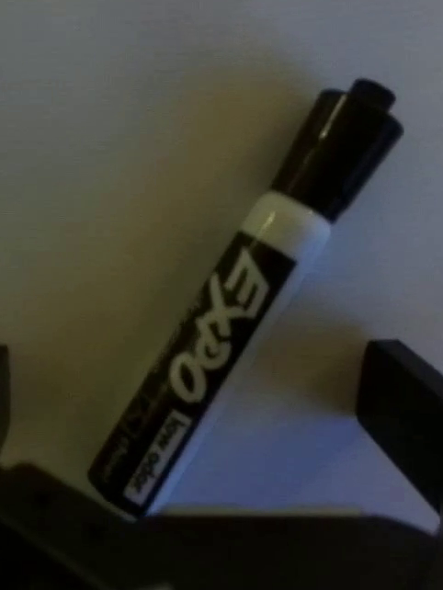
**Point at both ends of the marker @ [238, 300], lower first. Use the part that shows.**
[108, 503] and [377, 83]

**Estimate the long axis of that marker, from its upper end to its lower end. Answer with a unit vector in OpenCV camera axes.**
x=-0.53, y=0.85, z=0.06

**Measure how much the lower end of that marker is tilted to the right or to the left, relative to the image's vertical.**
33 deg to the left.

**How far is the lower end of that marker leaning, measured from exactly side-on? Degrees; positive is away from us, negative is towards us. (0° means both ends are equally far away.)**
3

